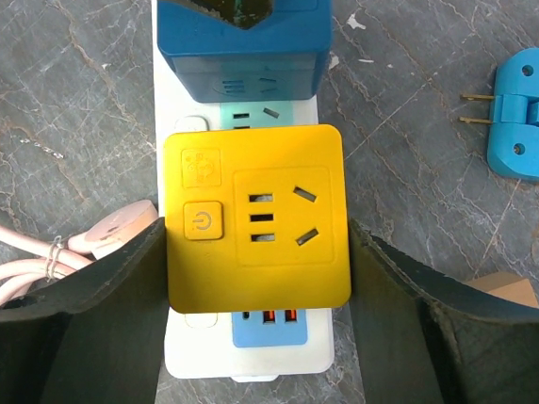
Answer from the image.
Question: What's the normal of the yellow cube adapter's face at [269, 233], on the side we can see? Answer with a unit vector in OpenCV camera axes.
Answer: x=0.00, y=-0.02, z=-1.00

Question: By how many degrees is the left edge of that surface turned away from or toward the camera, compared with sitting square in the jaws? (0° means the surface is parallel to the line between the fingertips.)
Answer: 1° away

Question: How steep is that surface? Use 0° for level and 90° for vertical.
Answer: 2°

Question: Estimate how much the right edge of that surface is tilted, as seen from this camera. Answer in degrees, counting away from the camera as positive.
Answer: 0

